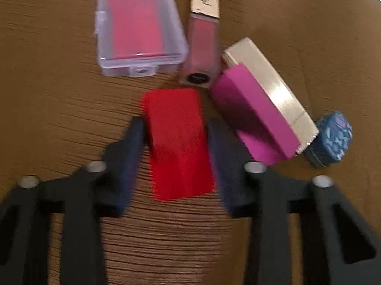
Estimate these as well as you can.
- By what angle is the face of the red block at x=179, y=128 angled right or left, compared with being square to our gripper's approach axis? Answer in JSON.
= {"direction": "right", "degrees": 11}
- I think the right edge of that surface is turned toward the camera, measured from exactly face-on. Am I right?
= no
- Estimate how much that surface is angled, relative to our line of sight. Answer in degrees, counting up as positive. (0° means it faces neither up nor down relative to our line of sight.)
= 9
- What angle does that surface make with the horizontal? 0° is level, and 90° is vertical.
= 4°
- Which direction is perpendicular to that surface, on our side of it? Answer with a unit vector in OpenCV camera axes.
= (0.22, -0.10, -0.97)
